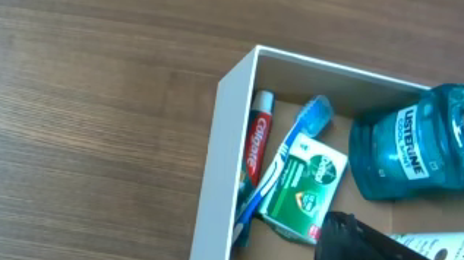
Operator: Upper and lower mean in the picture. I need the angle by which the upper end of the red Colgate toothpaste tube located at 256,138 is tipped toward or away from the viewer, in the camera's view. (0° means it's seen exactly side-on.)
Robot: 15° away
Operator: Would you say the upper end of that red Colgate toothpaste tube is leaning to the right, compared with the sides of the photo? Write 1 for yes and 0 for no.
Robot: 1
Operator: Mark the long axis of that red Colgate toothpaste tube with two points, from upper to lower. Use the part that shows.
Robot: 265,90 and 247,187
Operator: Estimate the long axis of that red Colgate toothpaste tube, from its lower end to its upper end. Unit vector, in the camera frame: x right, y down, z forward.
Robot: x=0.20, y=-0.94, z=0.27
